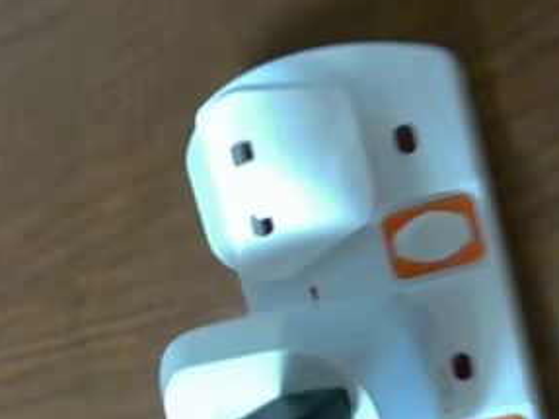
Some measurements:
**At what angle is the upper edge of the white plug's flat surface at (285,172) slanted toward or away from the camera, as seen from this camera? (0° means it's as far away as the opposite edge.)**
2 deg toward

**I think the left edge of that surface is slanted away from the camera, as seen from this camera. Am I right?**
yes

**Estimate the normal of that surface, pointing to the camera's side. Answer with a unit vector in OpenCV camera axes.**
(-0.51, 0.09, -0.86)

